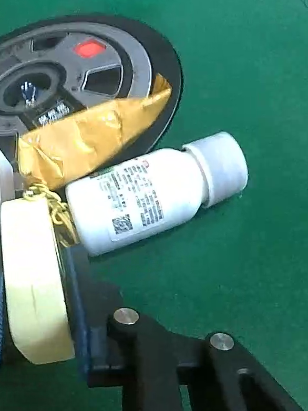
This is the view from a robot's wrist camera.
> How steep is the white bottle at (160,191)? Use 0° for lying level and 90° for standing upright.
11 deg
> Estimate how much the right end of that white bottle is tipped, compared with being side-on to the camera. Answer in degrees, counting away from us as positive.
24
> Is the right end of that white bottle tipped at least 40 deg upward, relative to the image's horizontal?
no
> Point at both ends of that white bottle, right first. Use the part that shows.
(243,155) and (75,225)
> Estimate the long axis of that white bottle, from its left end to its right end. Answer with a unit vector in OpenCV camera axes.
[0.87, -0.35, 0.34]
